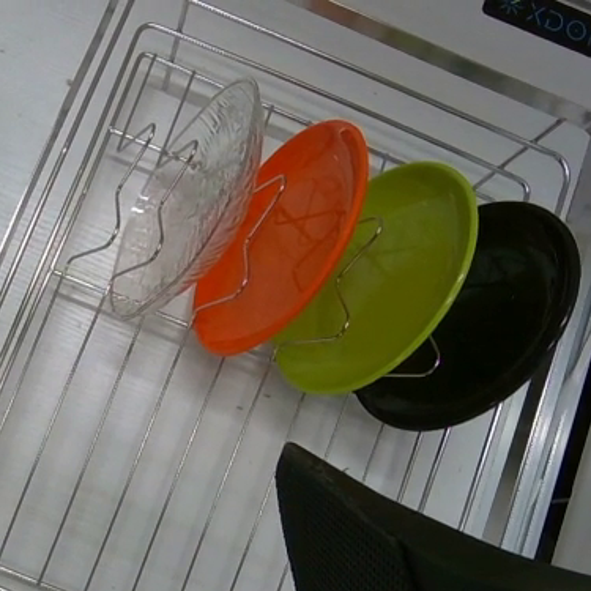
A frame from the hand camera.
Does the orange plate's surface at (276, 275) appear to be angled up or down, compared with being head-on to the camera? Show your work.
Normal (right, down, forward): x=-0.66, y=-0.49, z=-0.57
Result: up
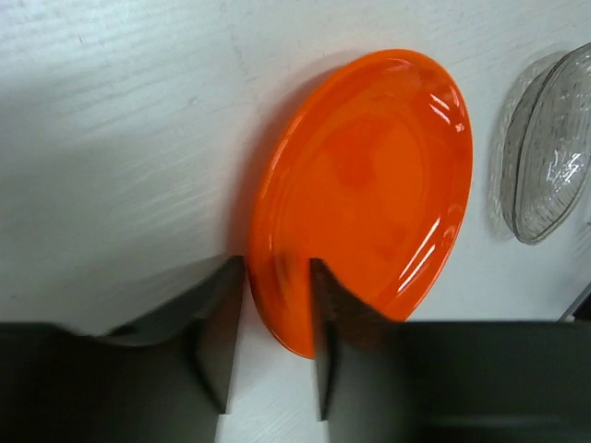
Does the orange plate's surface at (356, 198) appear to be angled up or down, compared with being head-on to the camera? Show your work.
Normal (right, down, forward): x=0.61, y=0.28, z=-0.74
Result: down
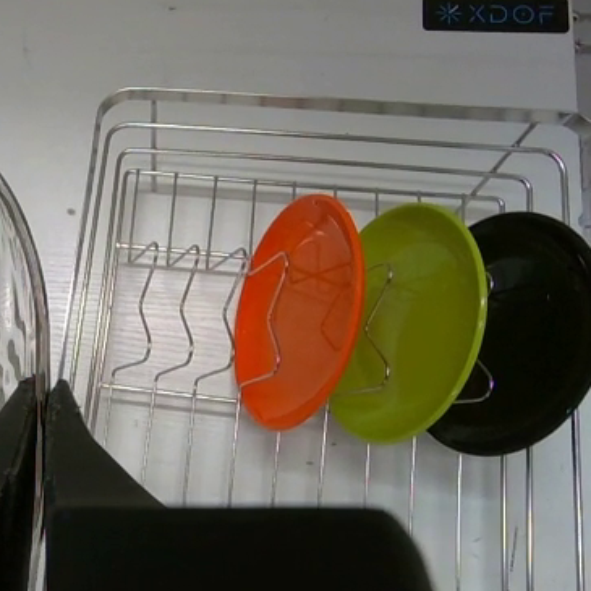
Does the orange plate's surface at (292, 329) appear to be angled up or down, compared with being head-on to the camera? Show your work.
Normal (right, down, forward): x=-0.83, y=-0.25, z=-0.50
Result: up
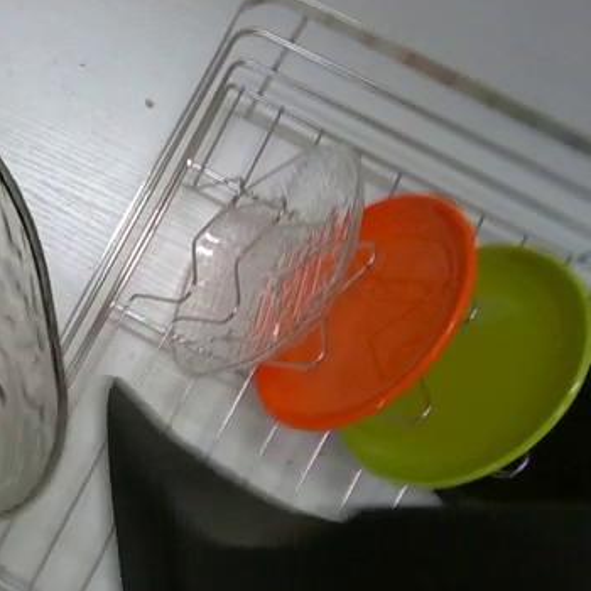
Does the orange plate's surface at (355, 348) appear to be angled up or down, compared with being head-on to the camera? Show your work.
Normal (right, down, forward): x=-0.65, y=-0.55, z=-0.53
Result: up
